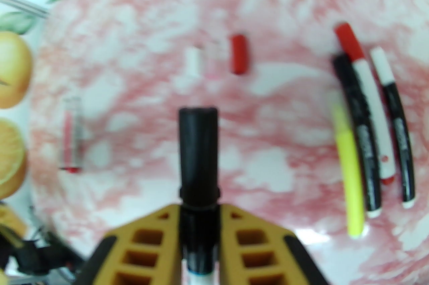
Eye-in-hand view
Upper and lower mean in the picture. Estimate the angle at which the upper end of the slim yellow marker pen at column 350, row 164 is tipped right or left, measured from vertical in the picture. Left by 9°
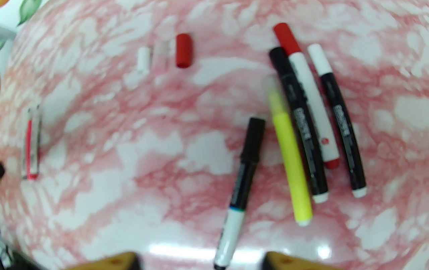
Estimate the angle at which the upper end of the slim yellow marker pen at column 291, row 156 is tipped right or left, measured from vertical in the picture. Left by 14°
